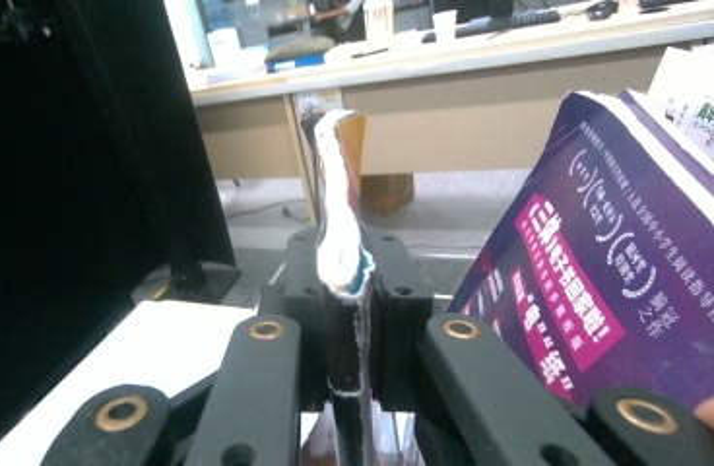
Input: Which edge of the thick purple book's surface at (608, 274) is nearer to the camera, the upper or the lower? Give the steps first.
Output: Normal (right, down, forward): [-0.93, -0.37, -0.03]
Result: Lower
